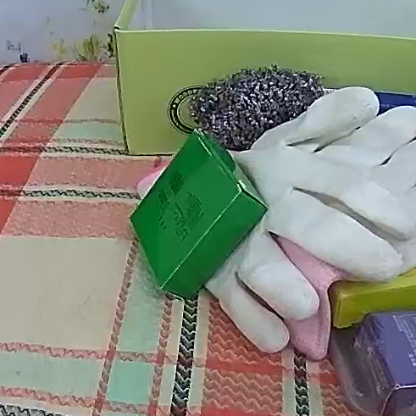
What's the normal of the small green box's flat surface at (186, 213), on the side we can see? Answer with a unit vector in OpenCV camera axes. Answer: x=-0.72, y=-0.39, z=-0.58
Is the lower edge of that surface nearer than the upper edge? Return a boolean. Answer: true
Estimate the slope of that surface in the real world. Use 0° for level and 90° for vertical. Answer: 50°
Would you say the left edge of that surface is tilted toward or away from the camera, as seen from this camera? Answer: away from the camera
